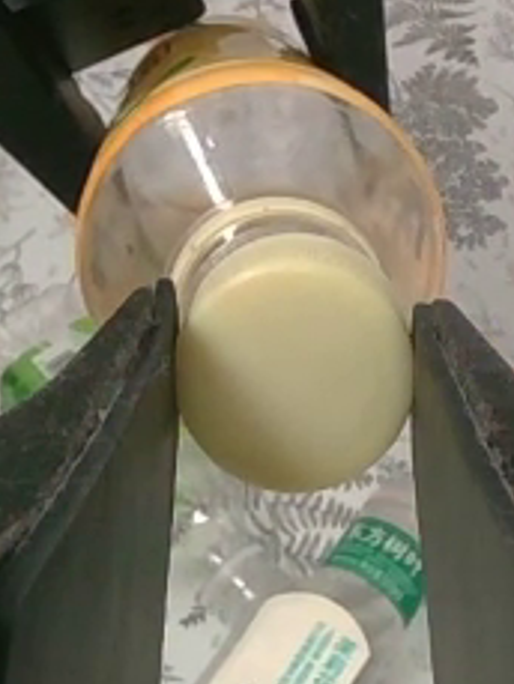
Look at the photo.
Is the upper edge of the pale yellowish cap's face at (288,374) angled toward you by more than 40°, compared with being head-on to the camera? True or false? False.
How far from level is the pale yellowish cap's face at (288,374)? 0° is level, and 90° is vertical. 57°.
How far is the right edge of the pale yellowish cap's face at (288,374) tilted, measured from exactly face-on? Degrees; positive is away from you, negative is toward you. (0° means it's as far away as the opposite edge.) 0
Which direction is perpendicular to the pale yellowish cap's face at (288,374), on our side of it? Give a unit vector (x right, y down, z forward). x=-0.02, y=0.37, z=-0.93
